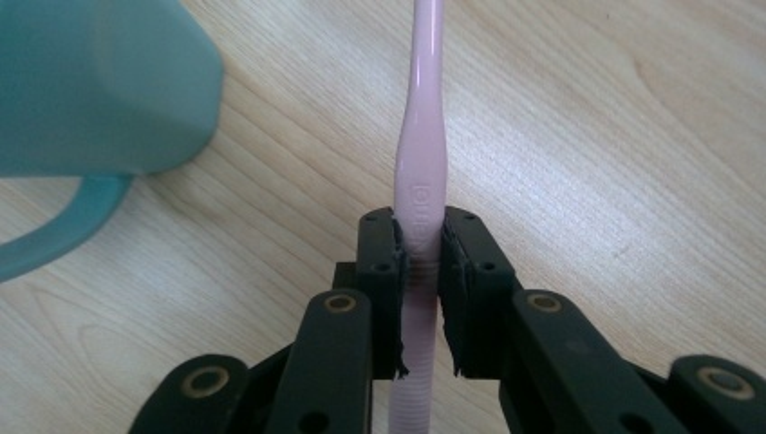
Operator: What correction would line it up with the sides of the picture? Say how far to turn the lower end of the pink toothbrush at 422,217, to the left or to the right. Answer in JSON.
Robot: {"turn": "right", "degrees": 1}
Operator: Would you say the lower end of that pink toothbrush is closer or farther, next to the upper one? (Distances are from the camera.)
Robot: farther
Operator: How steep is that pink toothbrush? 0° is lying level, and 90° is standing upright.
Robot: 6°
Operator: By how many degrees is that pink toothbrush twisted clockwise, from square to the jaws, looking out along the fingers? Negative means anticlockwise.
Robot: 0
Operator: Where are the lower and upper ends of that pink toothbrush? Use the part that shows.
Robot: 417,433 and 426,0
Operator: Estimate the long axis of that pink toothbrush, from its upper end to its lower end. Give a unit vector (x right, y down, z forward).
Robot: (-0.01, 0.99, 0.14)
